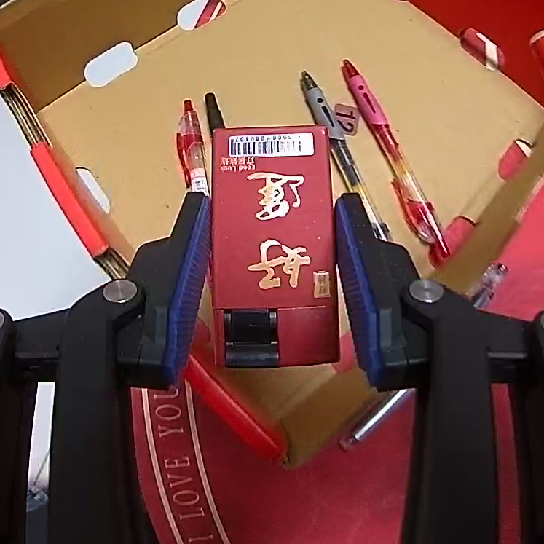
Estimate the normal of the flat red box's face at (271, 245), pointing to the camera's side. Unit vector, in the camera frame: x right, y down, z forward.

(-0.02, -0.04, -1.00)

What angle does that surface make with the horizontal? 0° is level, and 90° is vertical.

11 deg

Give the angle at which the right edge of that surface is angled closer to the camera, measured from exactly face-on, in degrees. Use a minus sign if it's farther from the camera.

1

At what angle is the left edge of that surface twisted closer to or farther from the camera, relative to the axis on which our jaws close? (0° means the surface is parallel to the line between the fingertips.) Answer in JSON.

{"direction": "farther", "degrees": 2}

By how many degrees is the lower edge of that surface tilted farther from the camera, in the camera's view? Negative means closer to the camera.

-6

